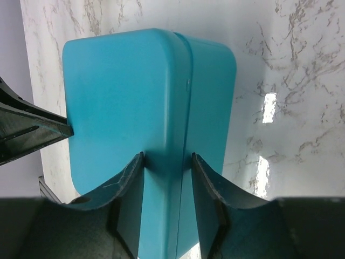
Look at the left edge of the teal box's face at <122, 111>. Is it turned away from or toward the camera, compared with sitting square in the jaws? away
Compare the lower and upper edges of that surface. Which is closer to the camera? upper
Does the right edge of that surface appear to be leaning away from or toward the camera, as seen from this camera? toward
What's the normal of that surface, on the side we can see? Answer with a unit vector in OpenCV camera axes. x=-0.71, y=0.16, z=-0.69
